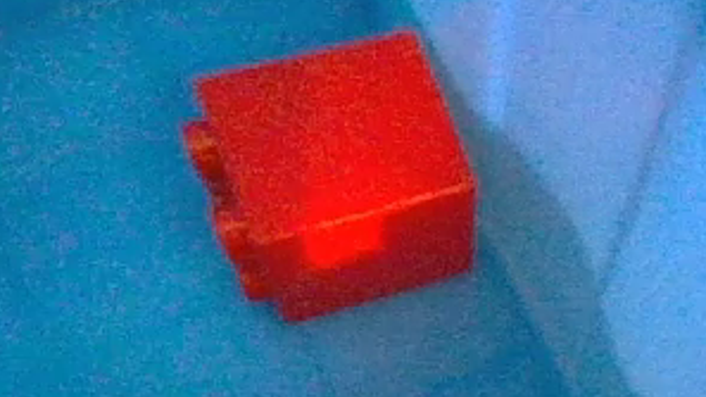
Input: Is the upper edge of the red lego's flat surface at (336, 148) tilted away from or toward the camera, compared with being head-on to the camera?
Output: away from the camera
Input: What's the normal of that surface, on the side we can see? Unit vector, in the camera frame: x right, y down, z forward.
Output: [-0.11, -0.47, -0.87]
